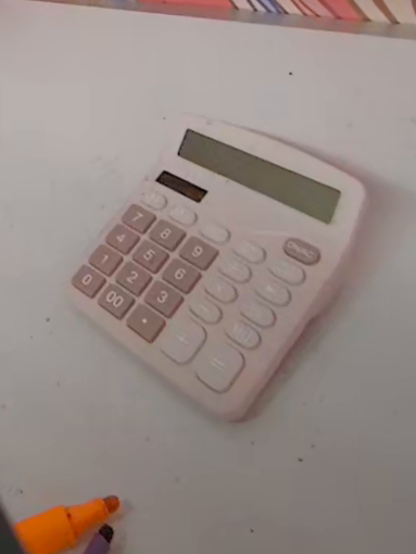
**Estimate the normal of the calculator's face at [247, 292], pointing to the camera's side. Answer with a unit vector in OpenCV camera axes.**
x=-0.26, y=-0.55, z=-0.79

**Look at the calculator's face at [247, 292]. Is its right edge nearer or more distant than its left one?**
nearer

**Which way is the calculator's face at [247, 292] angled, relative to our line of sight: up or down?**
up

